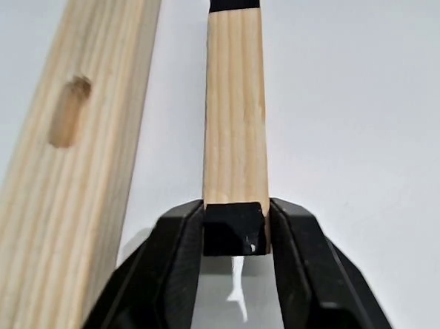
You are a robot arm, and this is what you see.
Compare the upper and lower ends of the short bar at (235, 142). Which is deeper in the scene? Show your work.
Ends: upper (232, 0); lower (238, 255)
Axis, lower to upper (right, down, forward): (0.00, -0.93, 0.36)
Result: The upper end

